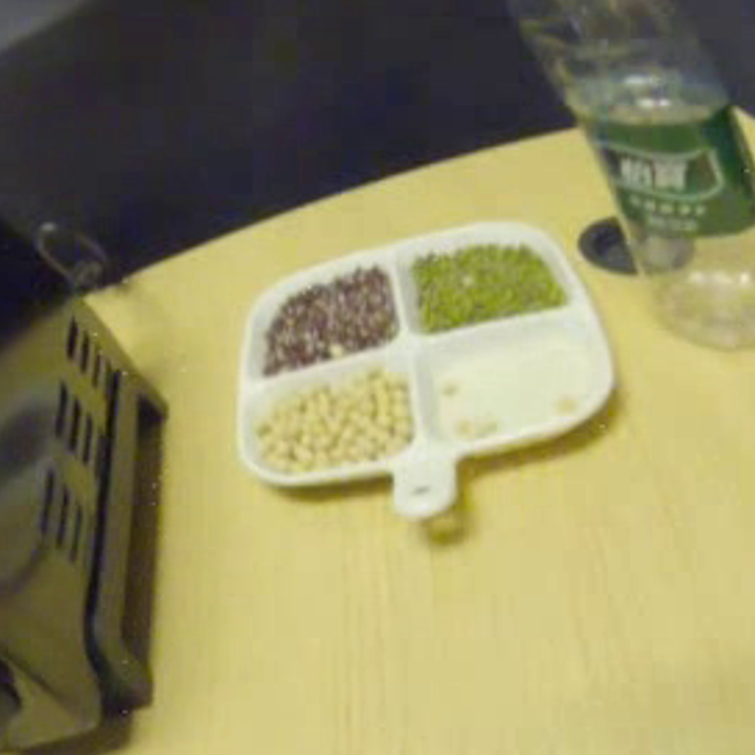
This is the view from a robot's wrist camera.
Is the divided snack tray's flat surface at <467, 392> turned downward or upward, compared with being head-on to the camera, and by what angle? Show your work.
Normal (right, down, forward): (-0.34, -0.70, -0.62)
Result: 47 deg upward
